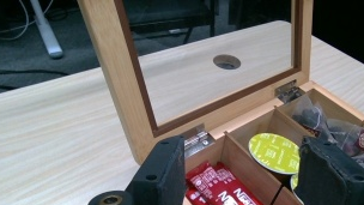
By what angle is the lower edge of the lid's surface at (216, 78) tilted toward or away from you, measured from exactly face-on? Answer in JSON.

{"direction": "away", "degrees": 2}

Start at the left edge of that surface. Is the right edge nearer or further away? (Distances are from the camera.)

further away

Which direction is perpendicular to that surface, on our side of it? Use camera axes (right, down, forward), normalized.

[0.51, 0.09, -0.86]

